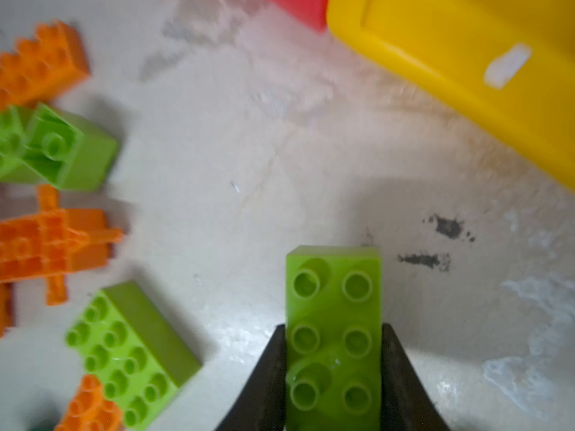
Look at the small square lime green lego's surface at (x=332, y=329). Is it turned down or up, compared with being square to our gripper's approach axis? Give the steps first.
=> Normal (right, down, forward): x=-0.23, y=-0.01, z=-0.97
Fingers: x=0.14, y=-0.49, z=0.86
Result: up
